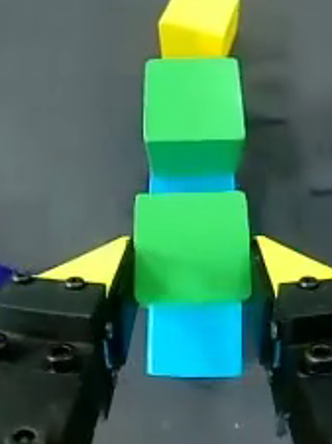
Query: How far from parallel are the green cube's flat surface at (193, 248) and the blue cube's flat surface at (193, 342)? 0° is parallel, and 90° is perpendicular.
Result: 2°
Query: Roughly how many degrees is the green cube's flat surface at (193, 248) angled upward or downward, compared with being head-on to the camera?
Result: Up by 11°
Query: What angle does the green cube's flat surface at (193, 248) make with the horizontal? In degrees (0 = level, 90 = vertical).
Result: 1°
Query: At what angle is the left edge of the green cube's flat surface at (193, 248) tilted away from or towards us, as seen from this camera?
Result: 0°
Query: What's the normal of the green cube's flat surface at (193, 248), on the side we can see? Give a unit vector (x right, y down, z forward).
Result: x=-0.06, y=-0.25, z=-0.97
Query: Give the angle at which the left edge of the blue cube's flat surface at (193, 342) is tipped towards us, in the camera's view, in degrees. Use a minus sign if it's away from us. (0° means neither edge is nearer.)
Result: -1
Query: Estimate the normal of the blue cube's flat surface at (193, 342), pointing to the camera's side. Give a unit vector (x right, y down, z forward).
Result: x=-0.08, y=-0.23, z=-0.97
